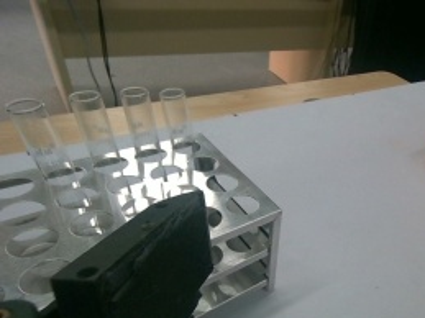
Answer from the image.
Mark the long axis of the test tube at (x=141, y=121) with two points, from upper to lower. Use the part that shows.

(x=133, y=87) and (x=148, y=154)

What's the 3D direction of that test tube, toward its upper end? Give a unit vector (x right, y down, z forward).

(-0.07, -0.84, -0.54)

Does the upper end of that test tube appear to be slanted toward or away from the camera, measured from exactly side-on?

Toward

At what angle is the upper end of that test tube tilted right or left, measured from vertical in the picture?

13° left

